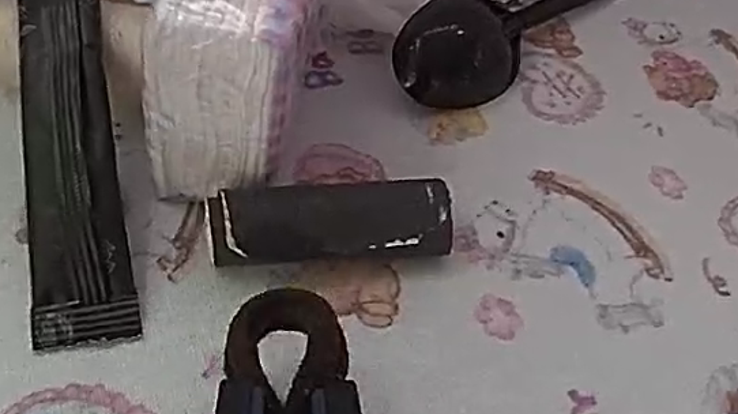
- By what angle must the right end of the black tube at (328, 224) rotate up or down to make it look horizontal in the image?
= Turn it 3° down.
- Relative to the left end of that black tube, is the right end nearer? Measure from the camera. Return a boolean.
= False
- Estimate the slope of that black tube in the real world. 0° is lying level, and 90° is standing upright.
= 2°.
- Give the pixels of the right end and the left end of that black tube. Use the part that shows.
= (453, 217) and (202, 229)
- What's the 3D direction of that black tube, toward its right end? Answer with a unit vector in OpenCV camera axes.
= (0.97, -0.04, 0.24)
